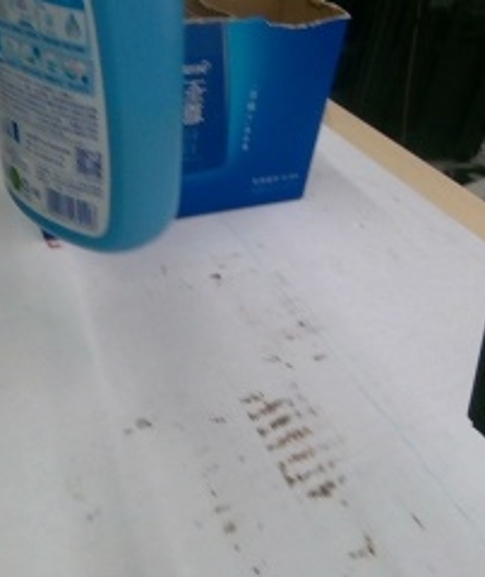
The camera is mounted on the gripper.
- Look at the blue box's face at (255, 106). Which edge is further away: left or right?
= Right
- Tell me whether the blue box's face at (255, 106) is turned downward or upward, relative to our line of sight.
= Down
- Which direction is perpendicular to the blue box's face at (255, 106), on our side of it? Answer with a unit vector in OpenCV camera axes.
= [0.41, 0.64, -0.65]
